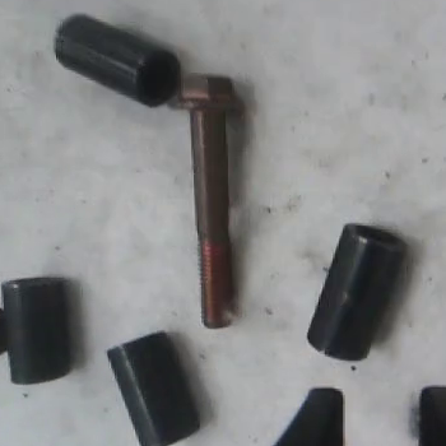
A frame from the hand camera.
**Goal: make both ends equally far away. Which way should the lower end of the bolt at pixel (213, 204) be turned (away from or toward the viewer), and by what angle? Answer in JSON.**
{"turn": "toward", "degrees": 7}

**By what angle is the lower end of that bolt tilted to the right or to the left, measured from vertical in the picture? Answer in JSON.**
{"direction": "right", "degrees": 3}

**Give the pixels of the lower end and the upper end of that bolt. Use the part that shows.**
(218, 328) and (207, 76)

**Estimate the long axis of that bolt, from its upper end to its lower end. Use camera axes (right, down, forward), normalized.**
x=0.03, y=0.99, z=0.15

